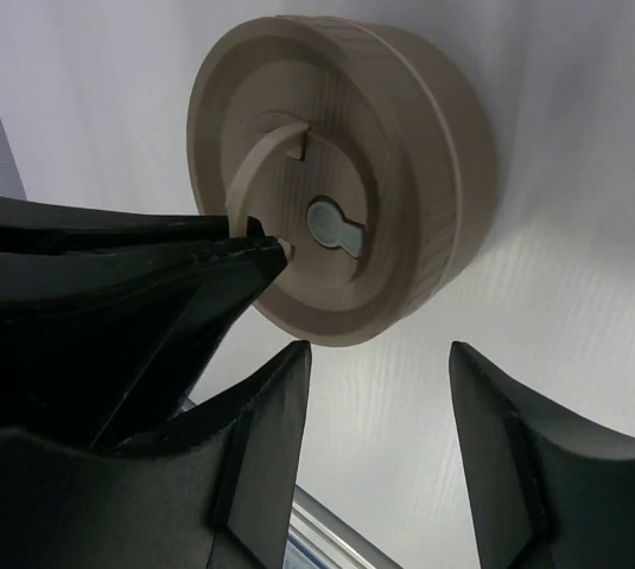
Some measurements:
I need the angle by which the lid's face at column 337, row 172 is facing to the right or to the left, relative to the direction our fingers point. To the left by 38°
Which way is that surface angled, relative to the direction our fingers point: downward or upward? Upward
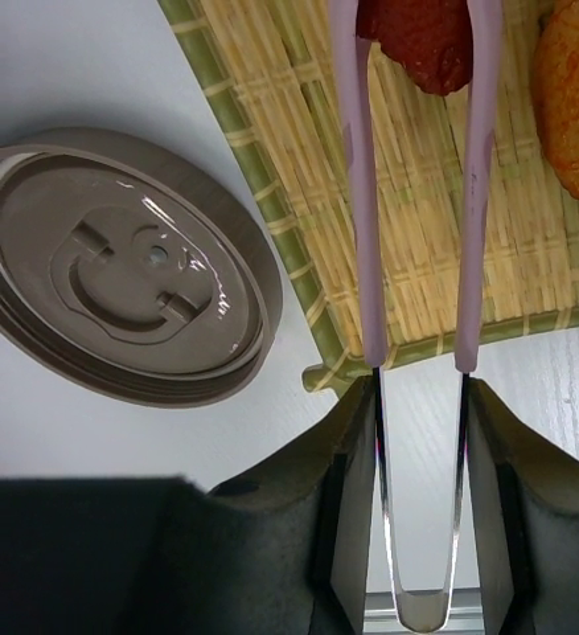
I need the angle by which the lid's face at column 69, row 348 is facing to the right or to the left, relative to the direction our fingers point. To the left by 4°
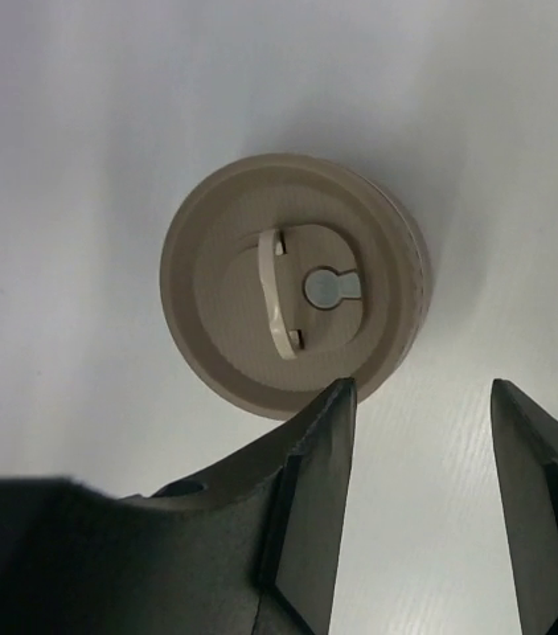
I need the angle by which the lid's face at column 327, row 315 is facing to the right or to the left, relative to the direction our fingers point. To the left by 16°
